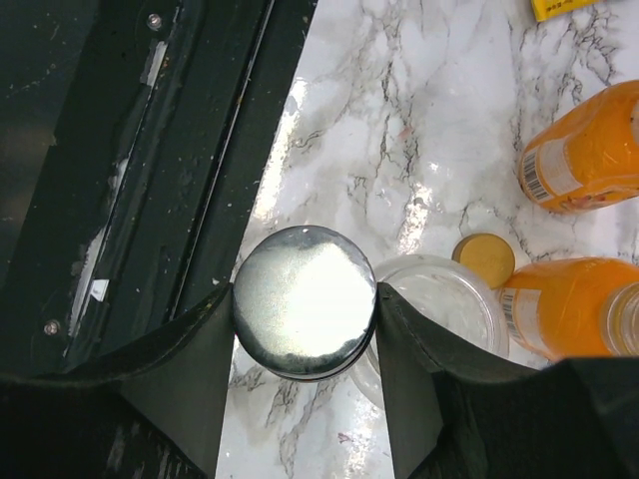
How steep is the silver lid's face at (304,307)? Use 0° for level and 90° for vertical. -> 11°.
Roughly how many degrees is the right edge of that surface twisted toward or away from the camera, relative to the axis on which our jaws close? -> 2° toward the camera.
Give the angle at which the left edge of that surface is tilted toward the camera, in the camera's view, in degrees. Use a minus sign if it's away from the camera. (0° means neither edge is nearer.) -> -5
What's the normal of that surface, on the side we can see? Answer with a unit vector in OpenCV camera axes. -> x=-0.05, y=-0.28, z=-0.96
